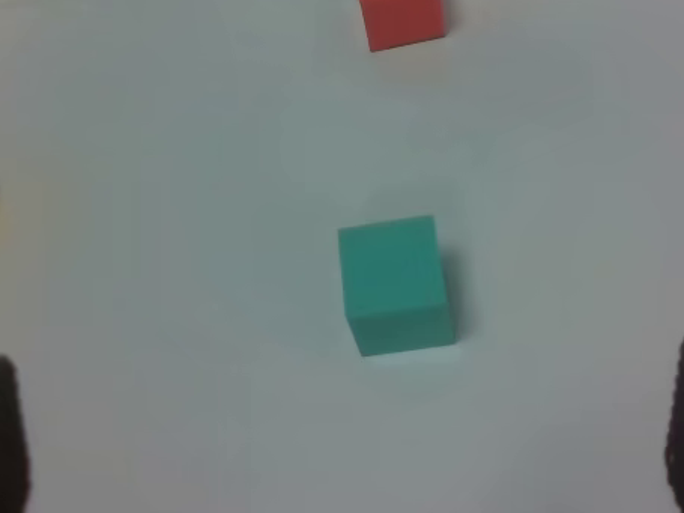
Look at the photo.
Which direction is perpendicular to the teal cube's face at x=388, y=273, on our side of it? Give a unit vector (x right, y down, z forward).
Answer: (-0.17, -0.53, -0.83)
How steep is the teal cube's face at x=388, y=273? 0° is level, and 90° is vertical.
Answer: 2°
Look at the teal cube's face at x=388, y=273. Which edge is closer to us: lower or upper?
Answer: lower
